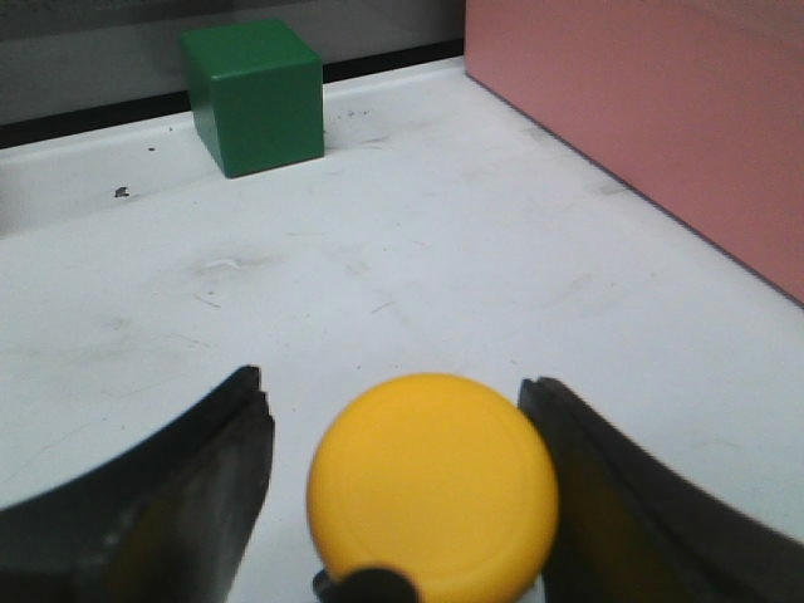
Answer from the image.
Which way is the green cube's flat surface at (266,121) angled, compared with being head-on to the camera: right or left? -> Right
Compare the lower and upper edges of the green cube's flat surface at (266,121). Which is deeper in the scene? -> Lower
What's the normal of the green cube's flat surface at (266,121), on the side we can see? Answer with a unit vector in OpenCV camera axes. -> (0.47, 0.64, -0.61)
